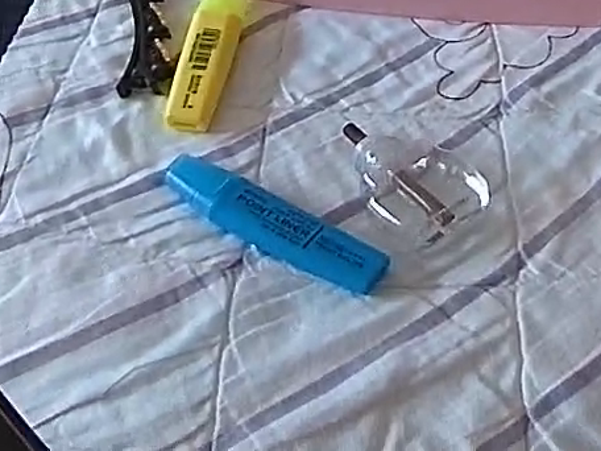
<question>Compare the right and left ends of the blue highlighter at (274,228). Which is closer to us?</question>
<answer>Right.</answer>
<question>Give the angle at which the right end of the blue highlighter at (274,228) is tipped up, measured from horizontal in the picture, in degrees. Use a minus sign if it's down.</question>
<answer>-28</answer>
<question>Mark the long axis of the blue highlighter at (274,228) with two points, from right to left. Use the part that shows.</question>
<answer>(384,281) and (167,167)</answer>
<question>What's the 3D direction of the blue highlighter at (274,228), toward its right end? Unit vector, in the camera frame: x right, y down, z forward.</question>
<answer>(0.83, 0.45, -0.32)</answer>
